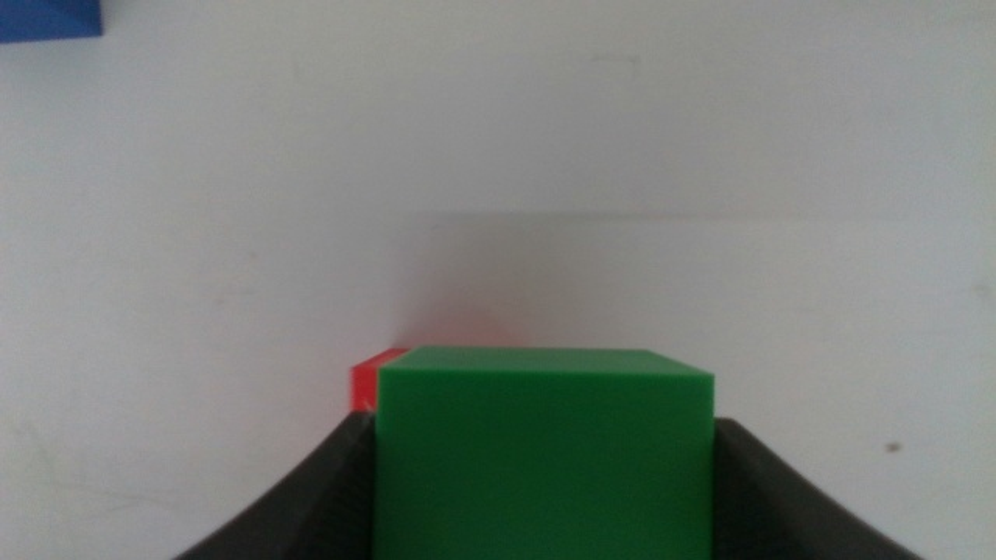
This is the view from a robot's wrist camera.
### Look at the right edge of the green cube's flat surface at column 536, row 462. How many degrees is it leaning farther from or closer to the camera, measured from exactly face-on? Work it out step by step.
Normal (right, down, forward): (0.01, -0.11, -0.99)
Result: farther from the camera by 4 deg

